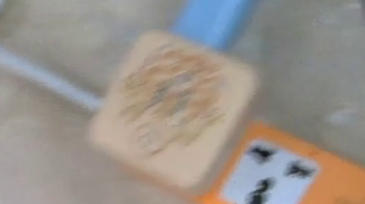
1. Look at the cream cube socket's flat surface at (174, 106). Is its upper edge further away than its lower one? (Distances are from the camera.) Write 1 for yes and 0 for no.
1
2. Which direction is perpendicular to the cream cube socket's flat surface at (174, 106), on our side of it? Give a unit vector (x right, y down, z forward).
[-0.08, -0.18, -0.98]
